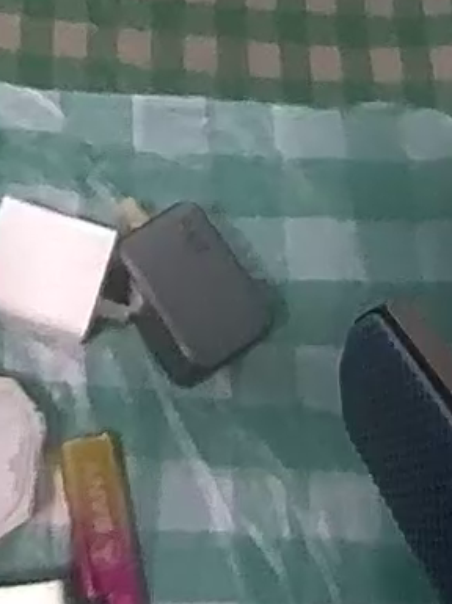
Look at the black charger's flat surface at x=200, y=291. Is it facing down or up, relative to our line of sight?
up
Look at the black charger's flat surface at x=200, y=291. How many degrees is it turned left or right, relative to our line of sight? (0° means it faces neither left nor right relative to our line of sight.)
right by 15°
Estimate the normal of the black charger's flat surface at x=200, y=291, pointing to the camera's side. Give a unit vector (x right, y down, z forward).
x=0.27, y=-0.27, z=-0.93
